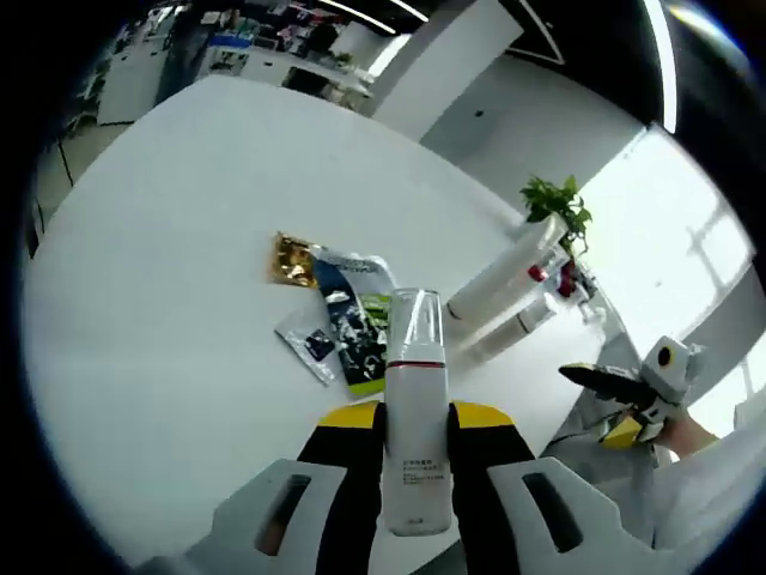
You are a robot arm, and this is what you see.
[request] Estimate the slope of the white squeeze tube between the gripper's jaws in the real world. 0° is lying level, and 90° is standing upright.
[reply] 11 deg.
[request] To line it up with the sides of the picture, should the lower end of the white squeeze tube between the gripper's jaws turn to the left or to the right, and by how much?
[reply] Turn it to the left by 1 deg.
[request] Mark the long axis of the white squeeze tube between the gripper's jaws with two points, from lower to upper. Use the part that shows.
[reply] (418, 536) and (414, 289)
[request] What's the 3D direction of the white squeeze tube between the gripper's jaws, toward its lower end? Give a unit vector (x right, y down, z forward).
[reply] [-0.04, 0.84, -0.54]
